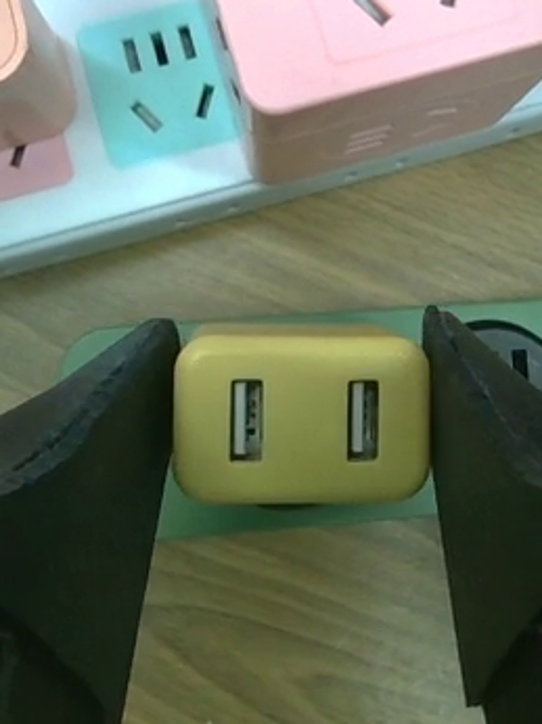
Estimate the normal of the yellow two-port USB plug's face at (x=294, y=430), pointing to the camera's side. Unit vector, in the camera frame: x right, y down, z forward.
[-0.01, 0.10, -0.99]

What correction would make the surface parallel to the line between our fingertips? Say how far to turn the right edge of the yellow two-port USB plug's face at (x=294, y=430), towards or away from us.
Turn it towards us by 4 degrees.

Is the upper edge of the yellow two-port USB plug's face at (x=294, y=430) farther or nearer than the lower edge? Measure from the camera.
Nearer.

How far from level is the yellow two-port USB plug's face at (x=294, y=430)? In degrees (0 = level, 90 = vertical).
5 degrees.

